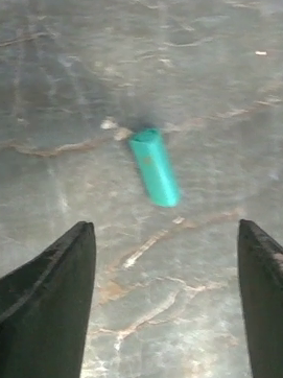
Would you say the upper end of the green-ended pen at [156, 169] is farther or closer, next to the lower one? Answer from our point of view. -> closer
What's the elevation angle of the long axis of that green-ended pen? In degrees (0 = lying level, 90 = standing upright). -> 11°
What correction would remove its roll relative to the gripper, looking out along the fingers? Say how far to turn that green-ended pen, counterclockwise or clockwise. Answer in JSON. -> {"turn": "clockwise", "degrees": 19}
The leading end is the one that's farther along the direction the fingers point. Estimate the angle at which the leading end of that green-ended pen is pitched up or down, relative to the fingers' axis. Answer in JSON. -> {"direction": "up", "degrees": 59}
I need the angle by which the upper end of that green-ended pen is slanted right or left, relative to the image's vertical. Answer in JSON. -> {"direction": "left", "degrees": 19}
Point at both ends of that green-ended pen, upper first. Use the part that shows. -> [143, 130] and [169, 207]
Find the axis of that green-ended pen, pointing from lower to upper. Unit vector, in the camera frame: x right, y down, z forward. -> [-0.32, -0.89, -0.33]
